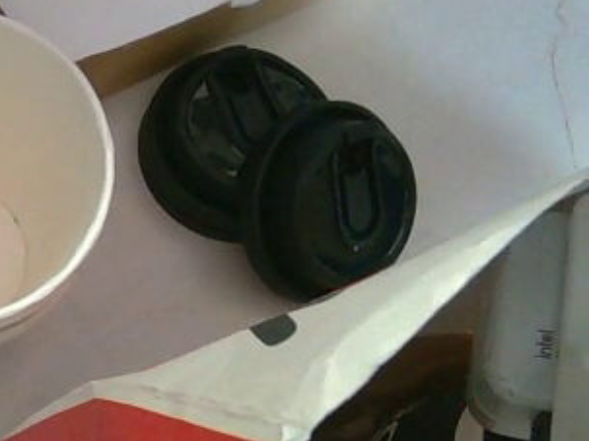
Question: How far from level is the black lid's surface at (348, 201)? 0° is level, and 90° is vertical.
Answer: 25 deg

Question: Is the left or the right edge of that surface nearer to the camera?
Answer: left

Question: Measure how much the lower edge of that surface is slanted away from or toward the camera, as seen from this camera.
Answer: 2 deg away

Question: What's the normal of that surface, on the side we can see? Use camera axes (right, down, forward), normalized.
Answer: (0.66, 0.04, -0.75)

